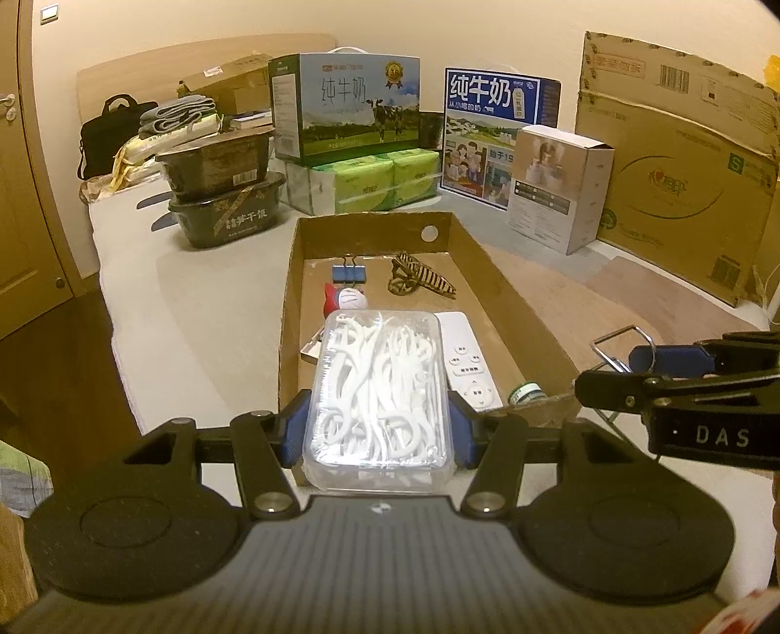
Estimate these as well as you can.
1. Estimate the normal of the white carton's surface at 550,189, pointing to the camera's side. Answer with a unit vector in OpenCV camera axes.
[-0.78, 0.36, -0.50]
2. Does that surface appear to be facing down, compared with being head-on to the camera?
Yes
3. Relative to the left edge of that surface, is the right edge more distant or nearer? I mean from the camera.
Nearer
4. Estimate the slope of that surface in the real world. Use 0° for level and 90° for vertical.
90°
